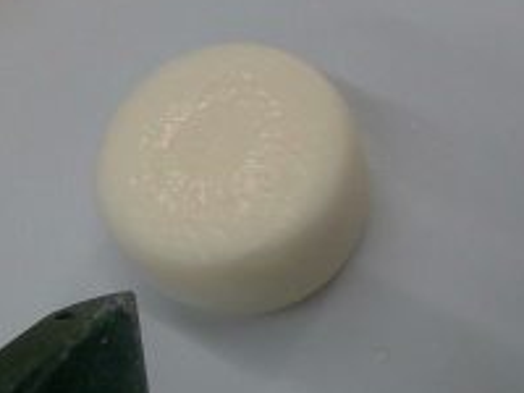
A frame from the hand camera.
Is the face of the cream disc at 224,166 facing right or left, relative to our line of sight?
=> left
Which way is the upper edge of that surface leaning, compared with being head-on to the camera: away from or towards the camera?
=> away
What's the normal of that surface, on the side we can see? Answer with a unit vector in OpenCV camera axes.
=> (-0.25, -0.44, -0.86)
